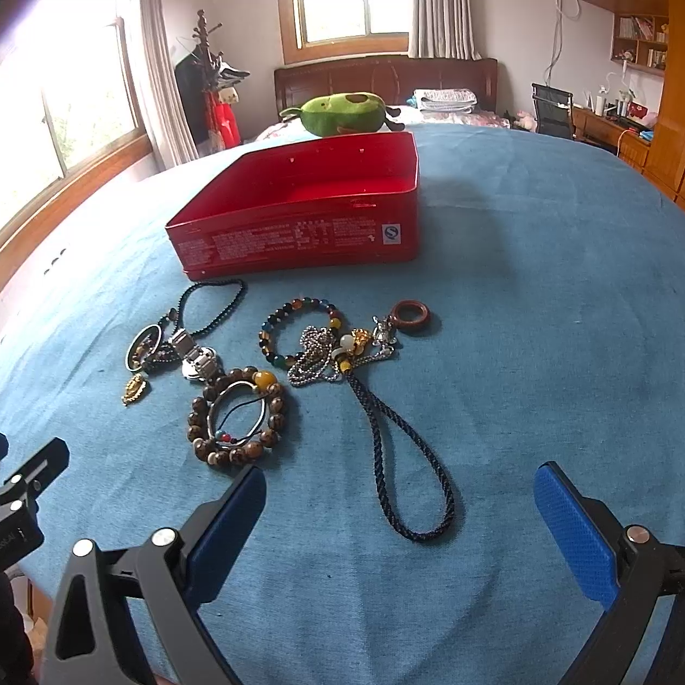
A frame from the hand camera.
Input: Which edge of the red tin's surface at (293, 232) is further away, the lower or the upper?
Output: the lower edge
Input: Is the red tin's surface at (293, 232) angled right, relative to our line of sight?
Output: no
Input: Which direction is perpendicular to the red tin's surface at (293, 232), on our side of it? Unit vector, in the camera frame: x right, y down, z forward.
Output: (-0.13, 0.74, -0.66)
